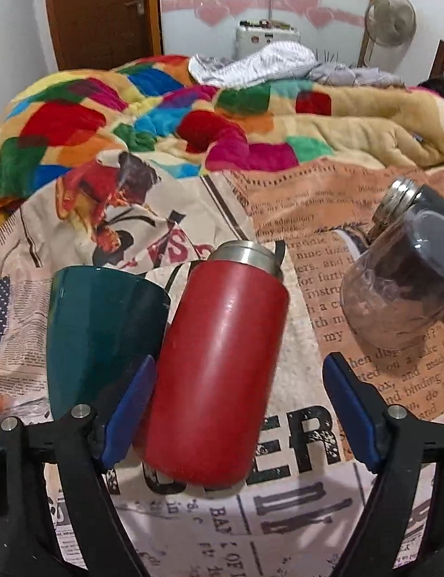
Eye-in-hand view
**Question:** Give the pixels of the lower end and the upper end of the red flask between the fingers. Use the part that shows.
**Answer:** (x=187, y=483) and (x=253, y=242)

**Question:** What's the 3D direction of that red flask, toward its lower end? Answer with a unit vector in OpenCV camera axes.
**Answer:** (-0.26, 0.86, -0.43)

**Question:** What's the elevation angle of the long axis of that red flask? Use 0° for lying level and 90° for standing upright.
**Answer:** 1 deg

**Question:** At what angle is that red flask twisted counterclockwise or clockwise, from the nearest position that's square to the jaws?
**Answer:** CW by 18 deg

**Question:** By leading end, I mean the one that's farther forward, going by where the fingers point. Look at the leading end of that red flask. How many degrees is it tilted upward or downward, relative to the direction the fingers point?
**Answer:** up by 47 deg

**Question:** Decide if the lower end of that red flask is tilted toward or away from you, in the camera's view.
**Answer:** toward

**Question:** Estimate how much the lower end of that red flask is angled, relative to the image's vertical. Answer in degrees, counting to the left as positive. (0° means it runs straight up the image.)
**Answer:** 15

